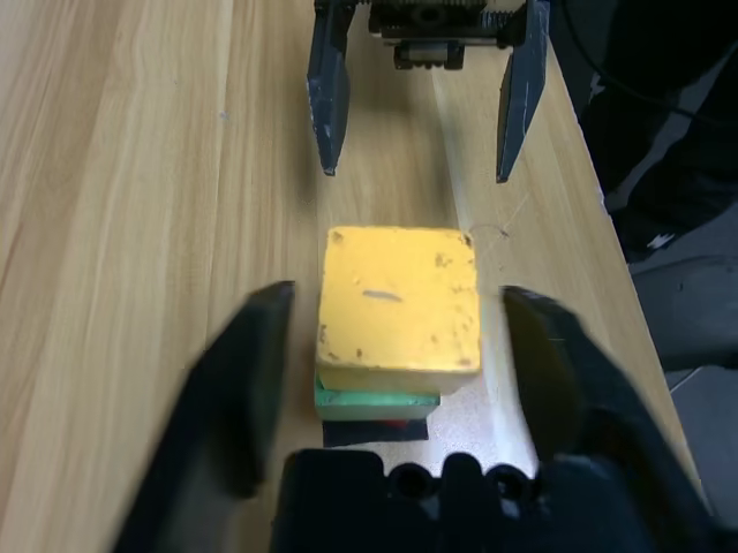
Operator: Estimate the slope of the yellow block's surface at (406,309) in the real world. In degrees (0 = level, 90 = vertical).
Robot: 2 deg
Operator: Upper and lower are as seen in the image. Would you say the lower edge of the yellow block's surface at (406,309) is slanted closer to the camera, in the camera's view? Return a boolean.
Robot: True
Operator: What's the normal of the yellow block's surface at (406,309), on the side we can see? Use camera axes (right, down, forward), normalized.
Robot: (0.04, -0.41, -0.91)
